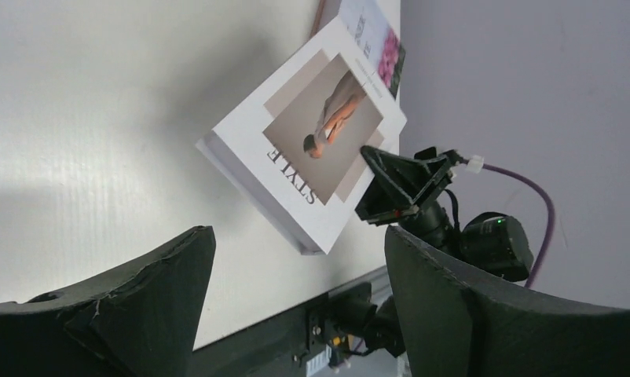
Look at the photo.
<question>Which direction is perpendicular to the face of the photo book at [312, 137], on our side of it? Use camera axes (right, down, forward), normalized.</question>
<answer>[0.67, -0.12, -0.73]</answer>
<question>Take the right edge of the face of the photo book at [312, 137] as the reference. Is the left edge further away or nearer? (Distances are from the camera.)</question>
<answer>nearer</answer>
